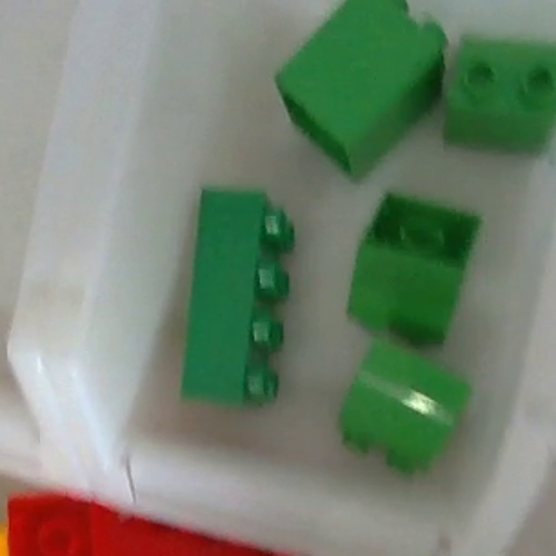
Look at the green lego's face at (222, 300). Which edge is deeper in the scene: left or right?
left
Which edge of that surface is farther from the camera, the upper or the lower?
upper
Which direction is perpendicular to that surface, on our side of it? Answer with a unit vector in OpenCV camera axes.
[-0.15, -0.19, -0.97]
